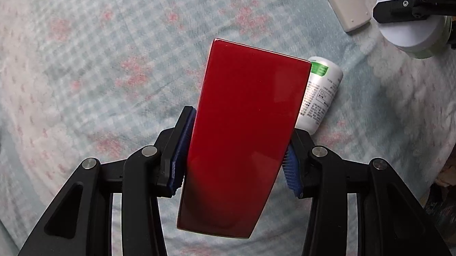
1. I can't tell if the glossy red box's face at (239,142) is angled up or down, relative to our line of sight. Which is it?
Down.
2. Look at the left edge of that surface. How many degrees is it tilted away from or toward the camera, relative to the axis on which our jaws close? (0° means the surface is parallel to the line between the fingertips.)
2° toward the camera.
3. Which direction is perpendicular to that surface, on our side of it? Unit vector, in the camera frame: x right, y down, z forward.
[0.01, 0.36, -0.93]
